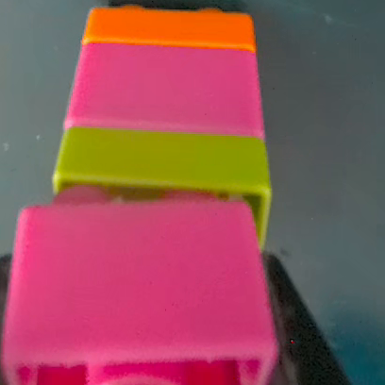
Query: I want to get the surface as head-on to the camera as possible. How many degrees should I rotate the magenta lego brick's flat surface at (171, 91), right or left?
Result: turn it 7 deg left
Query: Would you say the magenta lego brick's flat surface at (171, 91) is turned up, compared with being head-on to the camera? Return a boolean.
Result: true
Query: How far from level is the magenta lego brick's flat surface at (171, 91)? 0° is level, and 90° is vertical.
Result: 88 deg
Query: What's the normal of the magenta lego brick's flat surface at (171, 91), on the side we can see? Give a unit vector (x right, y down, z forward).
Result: x=0.10, y=-0.65, z=-0.75
